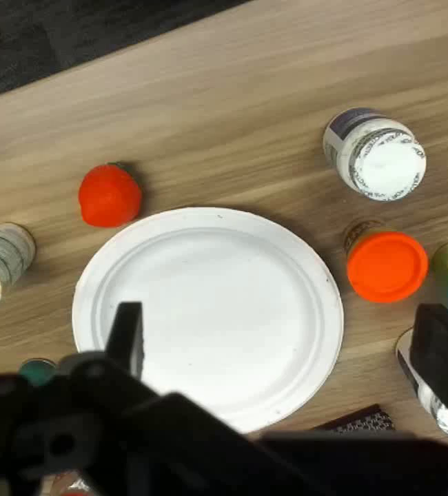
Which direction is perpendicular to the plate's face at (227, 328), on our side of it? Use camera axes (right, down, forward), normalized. (-0.02, 0.40, -0.92)
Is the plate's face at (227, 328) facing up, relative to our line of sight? No
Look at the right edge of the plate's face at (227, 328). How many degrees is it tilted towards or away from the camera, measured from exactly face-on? 1 degree towards the camera
